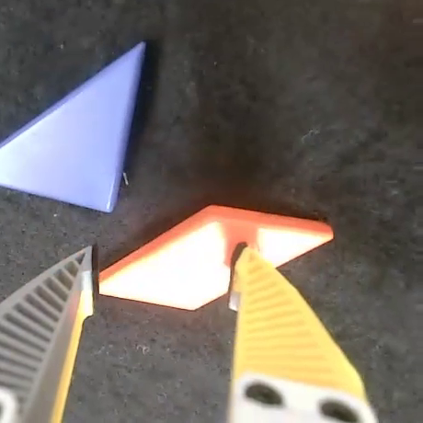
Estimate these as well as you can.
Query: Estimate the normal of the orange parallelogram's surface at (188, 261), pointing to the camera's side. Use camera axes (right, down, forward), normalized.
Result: [0.05, 0.52, -0.85]
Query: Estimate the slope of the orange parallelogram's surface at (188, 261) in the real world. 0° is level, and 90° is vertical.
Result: 8 degrees.
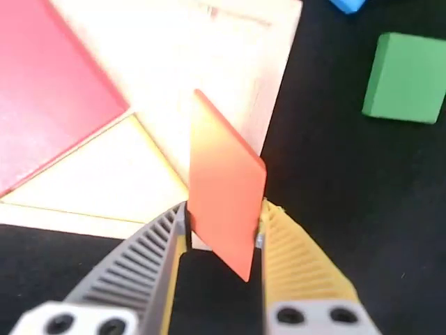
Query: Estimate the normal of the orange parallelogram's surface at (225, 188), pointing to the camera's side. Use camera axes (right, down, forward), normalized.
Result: [-0.41, 0.35, -0.84]
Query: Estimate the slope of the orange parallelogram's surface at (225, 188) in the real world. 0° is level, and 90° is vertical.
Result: 32 degrees.
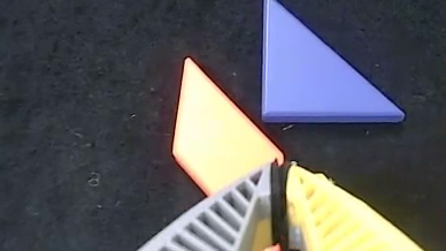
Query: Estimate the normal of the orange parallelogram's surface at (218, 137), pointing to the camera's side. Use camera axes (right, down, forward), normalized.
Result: [-0.17, -0.31, -0.94]
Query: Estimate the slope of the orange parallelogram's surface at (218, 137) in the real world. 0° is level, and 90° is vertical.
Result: 4 degrees.
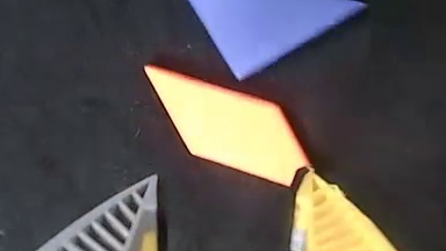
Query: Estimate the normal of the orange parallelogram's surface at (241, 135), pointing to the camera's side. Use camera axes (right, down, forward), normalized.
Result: [-0.12, 0.32, -0.94]
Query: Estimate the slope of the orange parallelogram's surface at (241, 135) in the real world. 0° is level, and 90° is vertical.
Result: 5 degrees.
